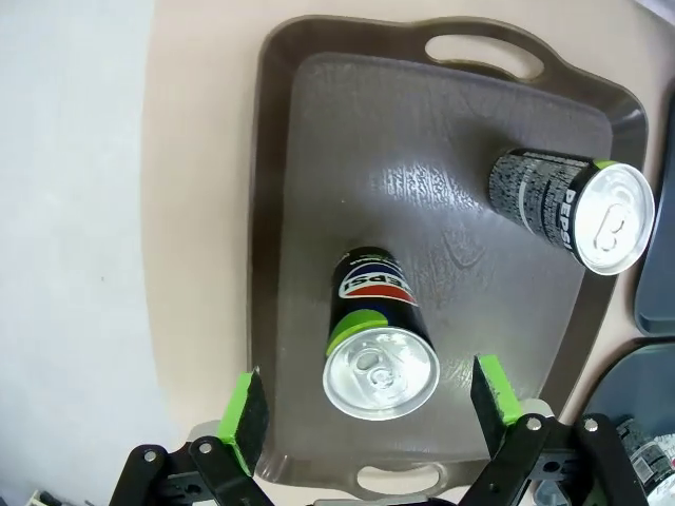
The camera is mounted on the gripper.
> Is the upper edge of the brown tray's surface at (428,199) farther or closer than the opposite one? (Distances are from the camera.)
closer
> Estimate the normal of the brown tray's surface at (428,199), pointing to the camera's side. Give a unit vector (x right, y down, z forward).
[-0.01, 0.32, -0.95]
